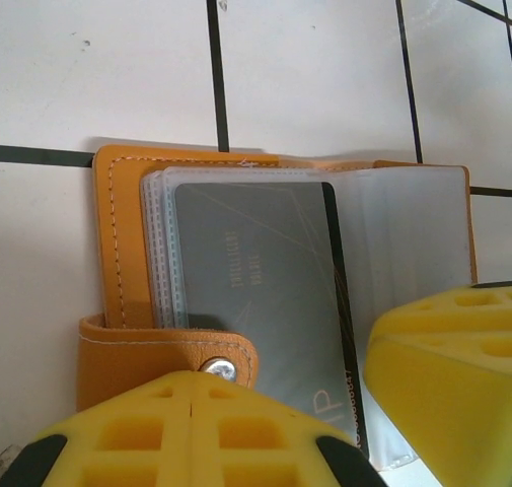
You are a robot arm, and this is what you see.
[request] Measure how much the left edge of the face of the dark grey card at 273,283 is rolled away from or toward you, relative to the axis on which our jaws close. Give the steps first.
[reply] Normal (right, down, forward): x=0.57, y=-0.13, z=-0.81
Line between the fingertips: x=0.99, y=0.00, z=0.17
Result: 26 degrees toward
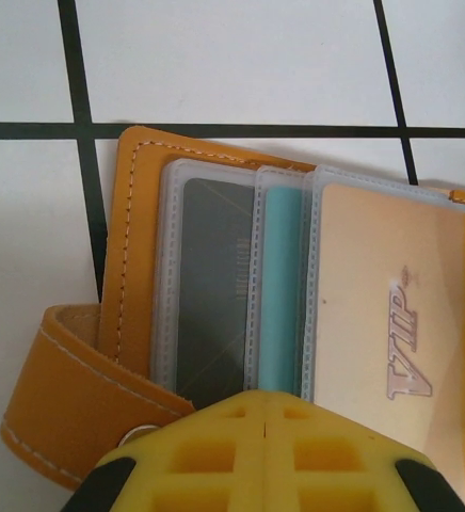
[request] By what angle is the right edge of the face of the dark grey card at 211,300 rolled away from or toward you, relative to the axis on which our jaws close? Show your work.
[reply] Normal (right, down, forward): x=0.25, y=-0.13, z=-0.96
Line between the fingertips: x=1.00, y=0.00, z=-0.07
Result: 19 degrees away
